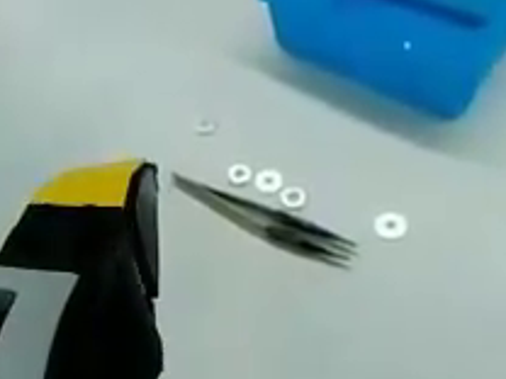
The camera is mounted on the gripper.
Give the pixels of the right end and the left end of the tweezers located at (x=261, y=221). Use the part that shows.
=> (x=354, y=256) and (x=172, y=177)
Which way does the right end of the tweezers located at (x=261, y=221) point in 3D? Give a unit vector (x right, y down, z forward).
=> [0.82, 0.33, -0.48]
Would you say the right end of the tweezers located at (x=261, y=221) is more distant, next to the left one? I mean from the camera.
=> No
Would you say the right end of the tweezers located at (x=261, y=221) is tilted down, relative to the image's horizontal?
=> Yes
